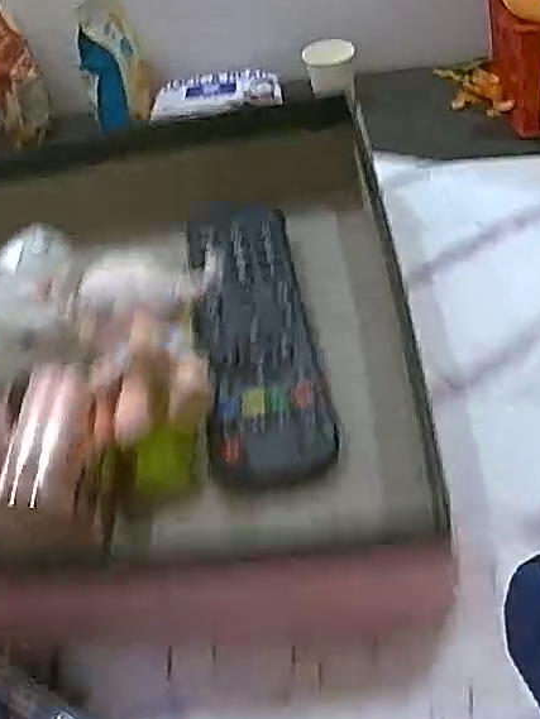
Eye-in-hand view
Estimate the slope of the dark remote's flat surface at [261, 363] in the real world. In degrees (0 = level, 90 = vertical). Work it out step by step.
Normal (right, down, forward): x=-0.14, y=-0.64, z=-0.75
Up: x=-0.15, y=-0.68, z=-0.72
Result: 3°.
